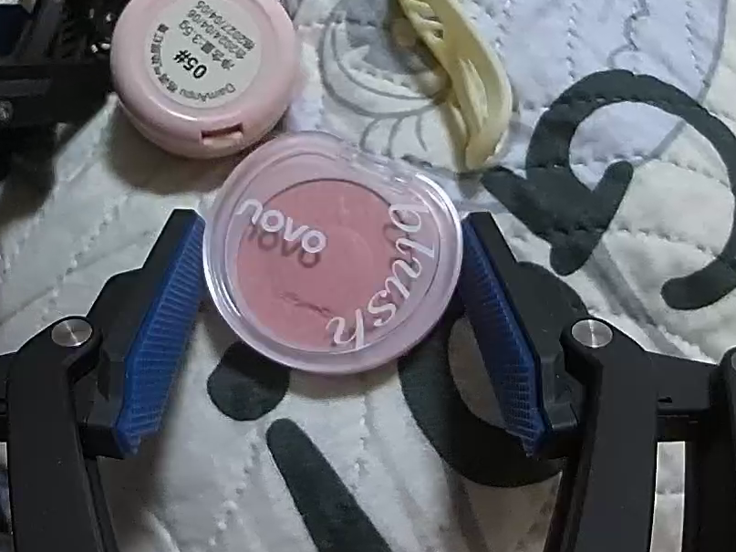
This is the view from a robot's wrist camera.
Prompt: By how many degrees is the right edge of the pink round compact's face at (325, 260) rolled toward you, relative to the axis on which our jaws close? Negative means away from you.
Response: 10

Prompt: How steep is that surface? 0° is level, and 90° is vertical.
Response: 6 degrees

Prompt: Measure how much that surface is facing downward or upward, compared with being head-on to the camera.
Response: up by 14 degrees

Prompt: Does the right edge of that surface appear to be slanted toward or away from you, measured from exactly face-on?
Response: toward

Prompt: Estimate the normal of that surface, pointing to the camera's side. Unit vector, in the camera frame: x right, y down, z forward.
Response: x=-0.11, y=-0.20, z=-0.97

